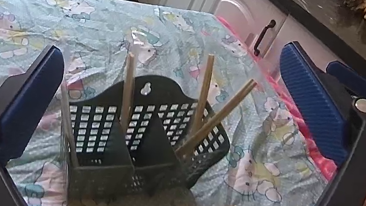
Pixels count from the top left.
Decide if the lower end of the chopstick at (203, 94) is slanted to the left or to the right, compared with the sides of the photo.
left
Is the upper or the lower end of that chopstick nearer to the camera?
upper
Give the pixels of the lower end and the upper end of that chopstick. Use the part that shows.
(194, 134) and (212, 54)
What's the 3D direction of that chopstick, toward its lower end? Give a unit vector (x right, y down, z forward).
(-0.20, 0.95, 0.24)
